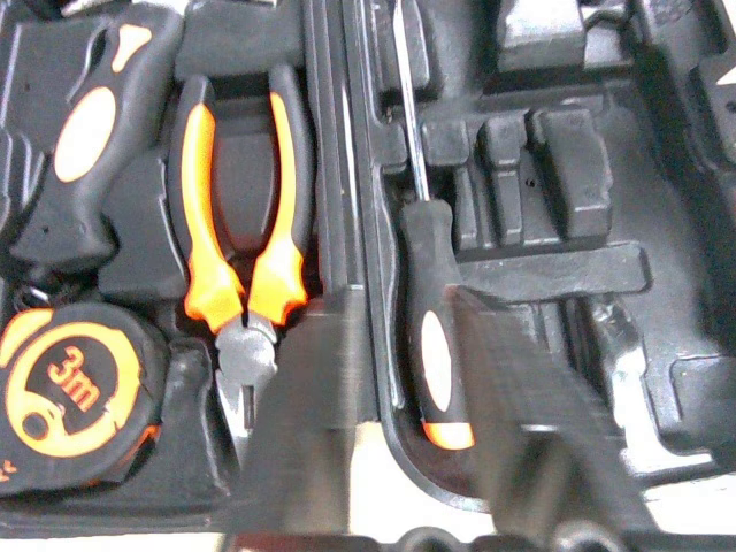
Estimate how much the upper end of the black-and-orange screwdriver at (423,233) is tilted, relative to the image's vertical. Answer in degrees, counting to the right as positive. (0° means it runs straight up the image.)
-6
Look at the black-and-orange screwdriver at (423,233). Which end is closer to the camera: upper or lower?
The lower end
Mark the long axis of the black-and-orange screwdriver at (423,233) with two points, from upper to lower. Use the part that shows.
(398,0) and (445,449)
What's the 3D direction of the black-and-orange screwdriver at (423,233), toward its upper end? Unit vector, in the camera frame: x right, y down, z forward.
x=-0.06, y=-0.95, z=0.30
